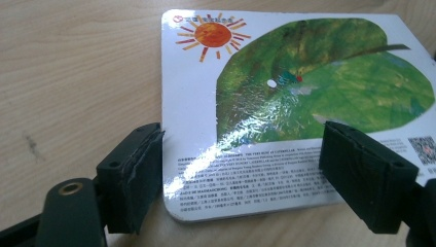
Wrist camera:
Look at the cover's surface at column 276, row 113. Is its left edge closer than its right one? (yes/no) yes
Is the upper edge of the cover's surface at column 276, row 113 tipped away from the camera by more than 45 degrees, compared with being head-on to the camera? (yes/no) no
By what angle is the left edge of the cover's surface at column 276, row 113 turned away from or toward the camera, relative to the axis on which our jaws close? 4 degrees toward
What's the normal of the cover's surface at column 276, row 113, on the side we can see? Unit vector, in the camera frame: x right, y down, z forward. [0.08, -0.45, -0.89]
